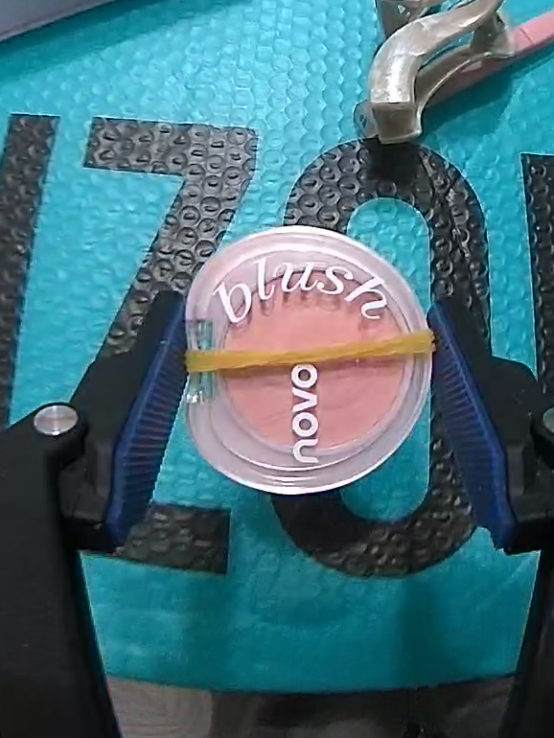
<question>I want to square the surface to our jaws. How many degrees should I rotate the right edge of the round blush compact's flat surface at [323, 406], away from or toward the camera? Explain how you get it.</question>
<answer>Normal (right, down, forward): [-0.03, 0.09, -1.00]
Line between the fingertips: [1.00, 0.01, -0.03]
Result: 0°</answer>
